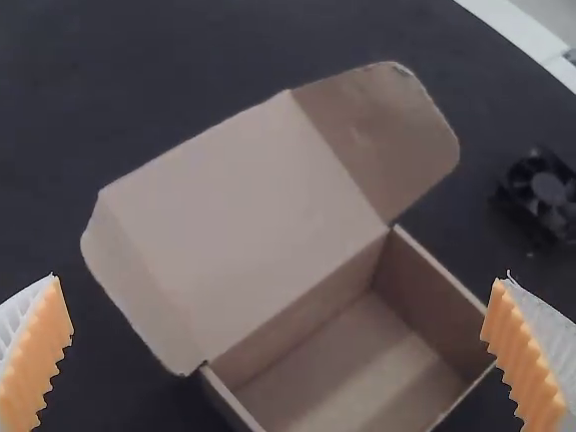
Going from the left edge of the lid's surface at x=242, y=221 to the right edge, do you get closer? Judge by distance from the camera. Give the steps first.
Normal (right, down, forward): (0.33, -0.26, -0.91)
Result: no
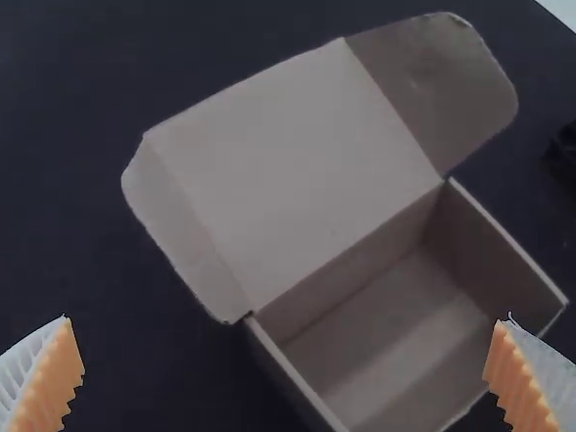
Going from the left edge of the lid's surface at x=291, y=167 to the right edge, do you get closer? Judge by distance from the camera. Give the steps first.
Normal (right, down, forward): (0.26, -0.20, -0.94)
Result: no
